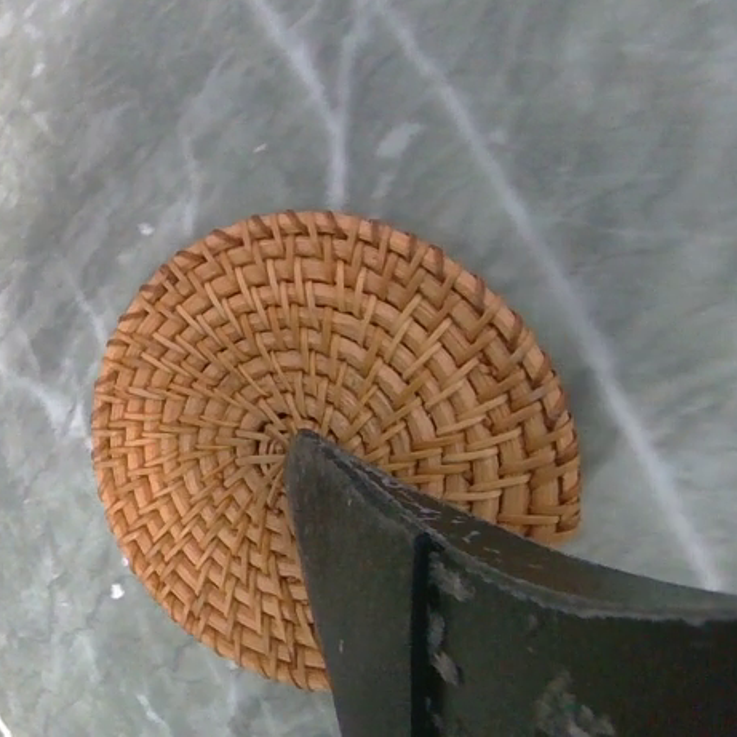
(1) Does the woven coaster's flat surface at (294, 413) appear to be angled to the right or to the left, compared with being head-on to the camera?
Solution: to the left
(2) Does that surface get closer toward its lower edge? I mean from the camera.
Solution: no
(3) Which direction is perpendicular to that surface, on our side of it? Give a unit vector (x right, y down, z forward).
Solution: [-0.18, 0.10, -0.98]
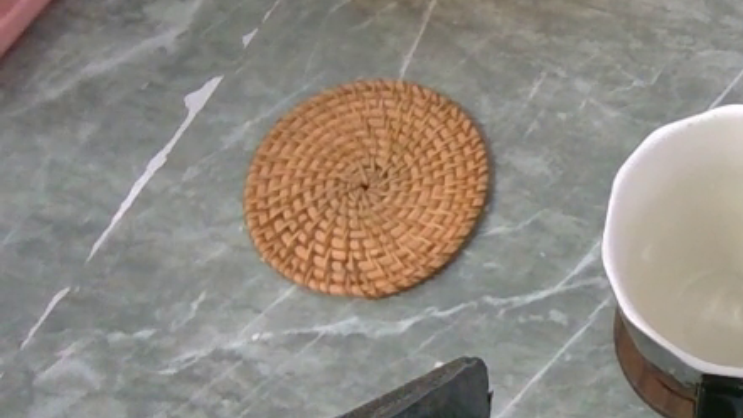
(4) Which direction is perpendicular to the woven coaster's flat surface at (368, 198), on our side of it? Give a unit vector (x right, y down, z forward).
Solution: [-0.35, -0.39, -0.85]
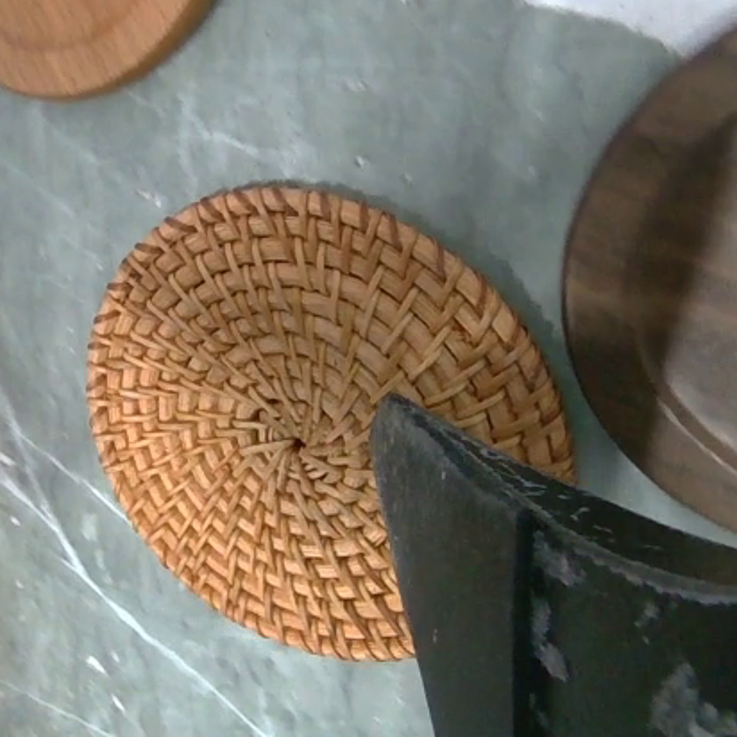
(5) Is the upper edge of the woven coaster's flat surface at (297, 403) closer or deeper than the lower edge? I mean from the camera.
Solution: closer
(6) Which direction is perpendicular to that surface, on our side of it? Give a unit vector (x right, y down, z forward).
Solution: [-0.31, 0.29, -0.91]
